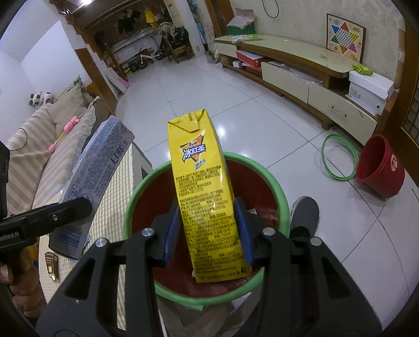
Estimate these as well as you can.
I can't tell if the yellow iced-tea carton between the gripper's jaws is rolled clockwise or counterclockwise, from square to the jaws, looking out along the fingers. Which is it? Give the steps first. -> Ends: upper (187, 112); lower (222, 281)
Axis, lower to upper (right, down, forward): x=-0.21, y=-0.93, z=0.30
Fingers: x=-0.01, y=-0.30, z=0.95
Result: Counterclockwise.
